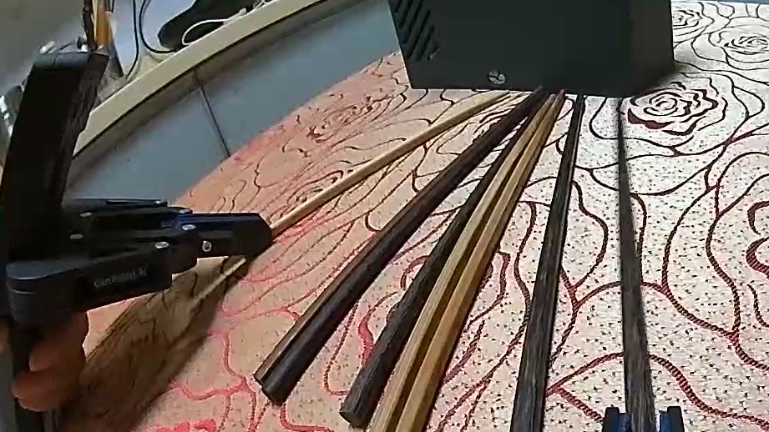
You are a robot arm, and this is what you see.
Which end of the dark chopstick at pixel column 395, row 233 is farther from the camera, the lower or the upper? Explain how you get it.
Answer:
Ends: upper column 546, row 88; lower column 265, row 395
Axis, lower to upper (right, down, forward): x=0.59, y=-0.58, z=0.56
Result: The upper end.
